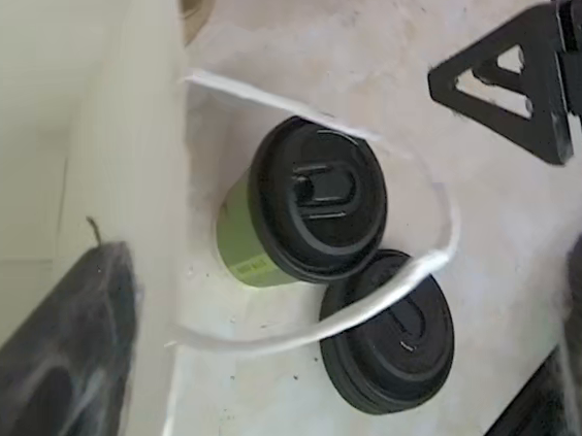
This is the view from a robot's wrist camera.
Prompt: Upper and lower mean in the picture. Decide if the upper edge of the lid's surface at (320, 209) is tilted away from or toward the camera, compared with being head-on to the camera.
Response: Away

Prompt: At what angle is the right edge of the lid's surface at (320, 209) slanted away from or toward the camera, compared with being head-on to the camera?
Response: 30 degrees away

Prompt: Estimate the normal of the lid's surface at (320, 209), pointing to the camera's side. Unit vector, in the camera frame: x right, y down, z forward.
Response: [0.45, -0.21, -0.87]

